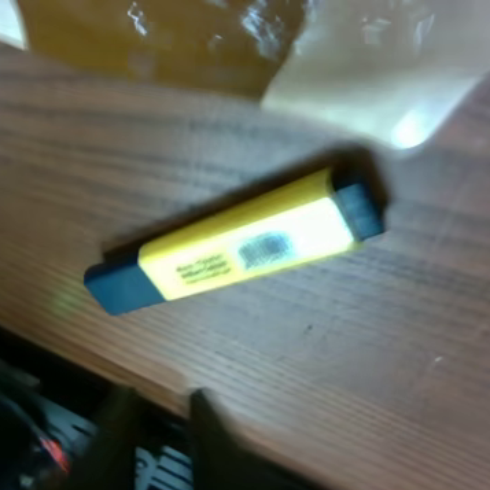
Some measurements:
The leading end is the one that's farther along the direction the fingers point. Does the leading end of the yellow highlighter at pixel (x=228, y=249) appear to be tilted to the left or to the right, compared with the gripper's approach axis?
left
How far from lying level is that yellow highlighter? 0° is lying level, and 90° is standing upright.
3°
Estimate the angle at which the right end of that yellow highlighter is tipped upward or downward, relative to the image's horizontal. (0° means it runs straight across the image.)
20° up
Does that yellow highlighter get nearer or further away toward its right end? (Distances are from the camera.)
nearer
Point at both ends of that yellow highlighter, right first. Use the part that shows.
(x=377, y=195) and (x=90, y=299)
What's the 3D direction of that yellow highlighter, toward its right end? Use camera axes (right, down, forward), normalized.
x=0.84, y=-0.31, z=-0.45
